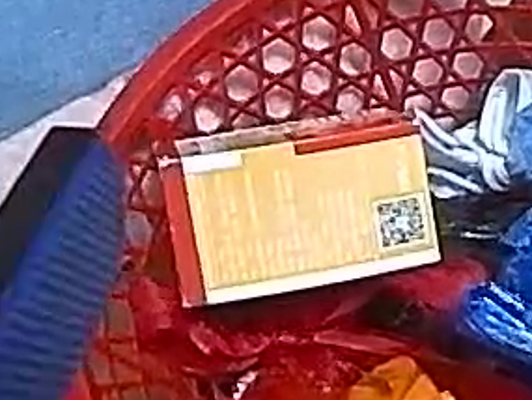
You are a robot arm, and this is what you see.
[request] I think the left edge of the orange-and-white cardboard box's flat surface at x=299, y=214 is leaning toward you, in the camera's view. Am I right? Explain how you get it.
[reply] Normal (right, down, forward): (0.12, 0.18, -0.98)
Result: yes
